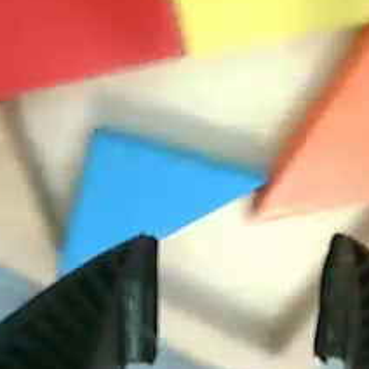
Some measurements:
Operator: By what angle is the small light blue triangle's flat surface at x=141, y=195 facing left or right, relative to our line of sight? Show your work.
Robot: Normal (right, down, forward): x=-0.11, y=0.44, z=-0.89
Result: 10° left
